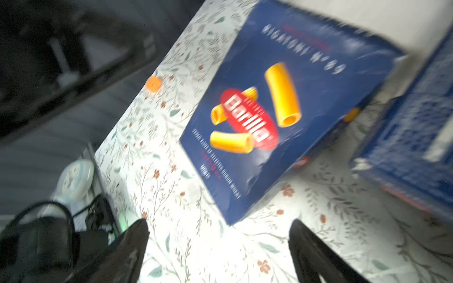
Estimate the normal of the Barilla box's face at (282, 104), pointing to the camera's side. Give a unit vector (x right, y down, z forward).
(-0.59, 0.01, -0.81)
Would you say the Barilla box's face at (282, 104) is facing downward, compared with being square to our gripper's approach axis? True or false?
false
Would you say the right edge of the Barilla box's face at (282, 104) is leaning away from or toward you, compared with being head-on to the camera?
toward me
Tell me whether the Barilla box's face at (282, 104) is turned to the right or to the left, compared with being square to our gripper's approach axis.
to the left
